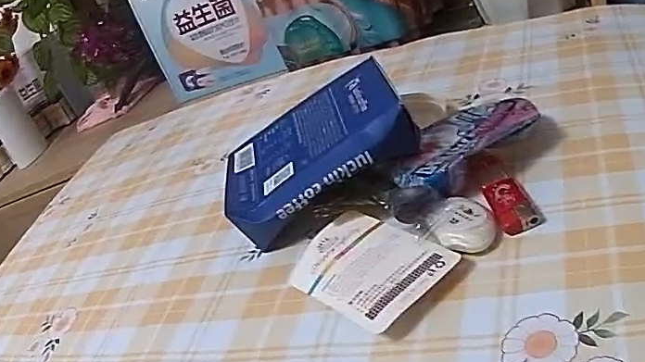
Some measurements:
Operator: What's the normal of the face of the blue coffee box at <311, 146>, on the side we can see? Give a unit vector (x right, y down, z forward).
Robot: x=-0.59, y=-0.66, z=-0.47
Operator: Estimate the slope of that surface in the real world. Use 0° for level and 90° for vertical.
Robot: 14 degrees.
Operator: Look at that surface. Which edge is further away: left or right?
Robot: Left.
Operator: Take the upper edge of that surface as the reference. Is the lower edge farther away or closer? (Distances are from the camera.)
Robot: Closer.
